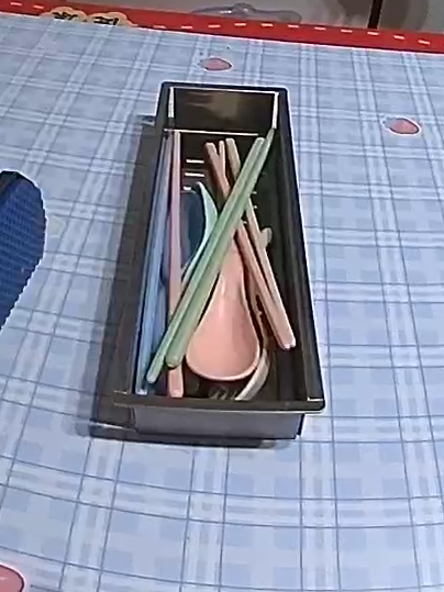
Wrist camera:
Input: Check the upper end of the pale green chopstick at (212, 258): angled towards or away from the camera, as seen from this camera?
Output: Away from the camera
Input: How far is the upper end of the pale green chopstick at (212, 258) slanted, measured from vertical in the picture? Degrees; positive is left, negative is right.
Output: -24
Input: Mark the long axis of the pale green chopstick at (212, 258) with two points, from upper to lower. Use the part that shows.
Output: (269, 129) and (155, 385)
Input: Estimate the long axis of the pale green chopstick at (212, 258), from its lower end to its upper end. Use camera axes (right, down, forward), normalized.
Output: [0.28, -0.70, 0.66]
